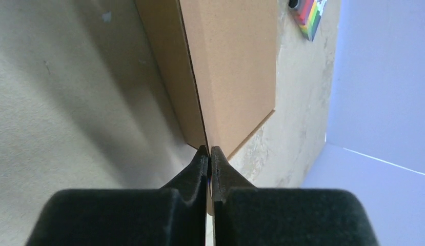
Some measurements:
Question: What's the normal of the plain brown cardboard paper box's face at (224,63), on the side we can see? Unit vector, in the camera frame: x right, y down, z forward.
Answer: [0.77, 0.25, -0.59]

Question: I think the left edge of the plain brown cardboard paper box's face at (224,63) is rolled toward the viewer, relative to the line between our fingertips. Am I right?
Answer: yes

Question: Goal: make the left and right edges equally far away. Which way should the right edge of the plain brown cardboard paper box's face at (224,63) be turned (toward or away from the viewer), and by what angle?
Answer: turn it 54° toward the viewer

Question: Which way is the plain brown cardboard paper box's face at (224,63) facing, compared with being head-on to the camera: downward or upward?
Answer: down

